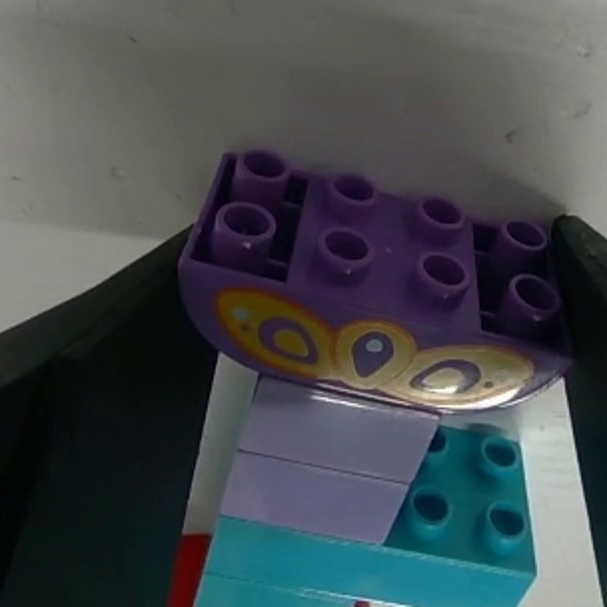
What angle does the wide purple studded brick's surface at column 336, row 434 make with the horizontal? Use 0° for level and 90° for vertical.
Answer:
1 degree
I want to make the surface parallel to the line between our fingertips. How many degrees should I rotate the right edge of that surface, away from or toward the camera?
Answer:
turn it away from the camera by 1 degree
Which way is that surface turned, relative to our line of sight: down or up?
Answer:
down
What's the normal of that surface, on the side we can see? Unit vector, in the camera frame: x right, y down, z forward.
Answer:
[-0.14, 0.67, -0.73]
